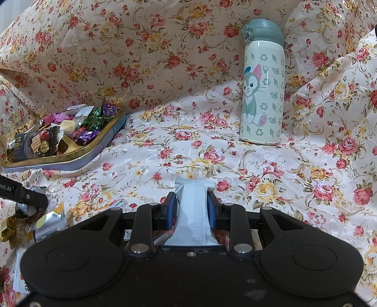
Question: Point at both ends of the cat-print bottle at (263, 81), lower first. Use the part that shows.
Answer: (258, 143) and (262, 19)

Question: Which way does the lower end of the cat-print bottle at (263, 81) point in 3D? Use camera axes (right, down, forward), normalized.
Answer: x=-0.04, y=0.97, z=0.26

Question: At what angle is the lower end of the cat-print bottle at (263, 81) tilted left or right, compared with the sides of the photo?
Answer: left by 2°

